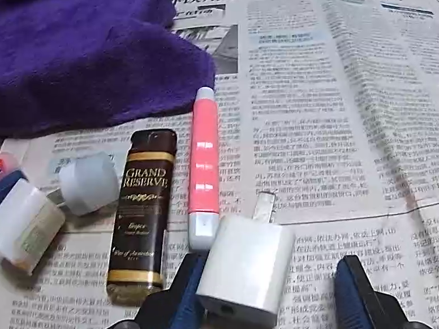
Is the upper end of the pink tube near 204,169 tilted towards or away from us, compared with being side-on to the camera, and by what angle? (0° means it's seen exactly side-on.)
37° away
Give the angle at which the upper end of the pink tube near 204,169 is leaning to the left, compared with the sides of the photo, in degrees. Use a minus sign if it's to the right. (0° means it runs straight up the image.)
-1
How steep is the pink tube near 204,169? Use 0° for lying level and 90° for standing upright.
3°
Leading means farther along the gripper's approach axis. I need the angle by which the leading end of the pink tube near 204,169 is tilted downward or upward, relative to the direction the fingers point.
42° up
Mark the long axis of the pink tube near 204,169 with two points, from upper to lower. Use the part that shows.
207,87 and 203,250
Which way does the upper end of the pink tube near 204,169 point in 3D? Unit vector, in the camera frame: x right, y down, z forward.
[0.00, -0.82, 0.58]
